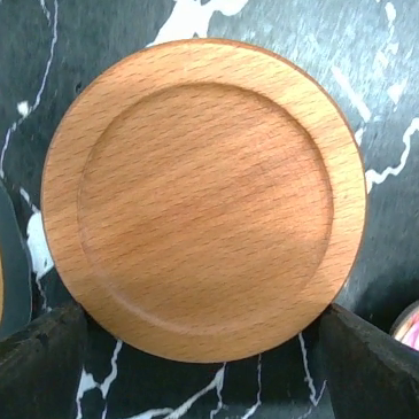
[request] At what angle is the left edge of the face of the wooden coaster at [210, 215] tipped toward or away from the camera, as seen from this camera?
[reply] 2 degrees away.
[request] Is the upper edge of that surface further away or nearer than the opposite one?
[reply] Nearer.
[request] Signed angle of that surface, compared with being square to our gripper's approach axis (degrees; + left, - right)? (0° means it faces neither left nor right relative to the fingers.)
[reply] 3
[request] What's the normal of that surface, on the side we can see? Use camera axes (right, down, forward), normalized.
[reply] (-0.04, 0.22, -0.98)
